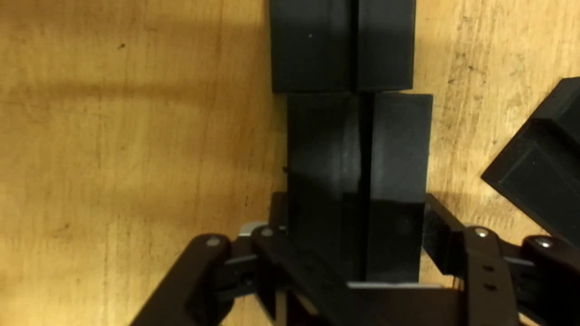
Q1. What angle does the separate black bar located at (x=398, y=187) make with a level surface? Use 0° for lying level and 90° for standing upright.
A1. 2 degrees

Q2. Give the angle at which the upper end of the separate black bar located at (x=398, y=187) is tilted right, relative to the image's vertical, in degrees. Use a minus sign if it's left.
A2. 3

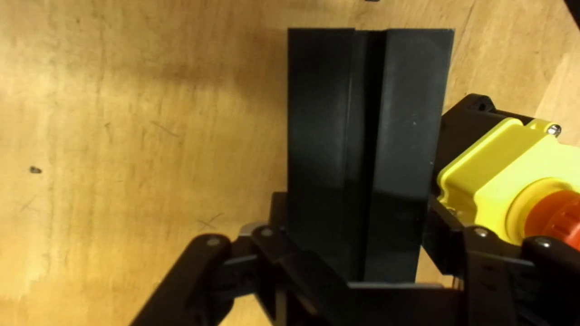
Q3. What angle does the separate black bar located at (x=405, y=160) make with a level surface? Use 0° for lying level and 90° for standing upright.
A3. 2 degrees

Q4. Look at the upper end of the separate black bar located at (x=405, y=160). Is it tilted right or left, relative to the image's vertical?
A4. Right

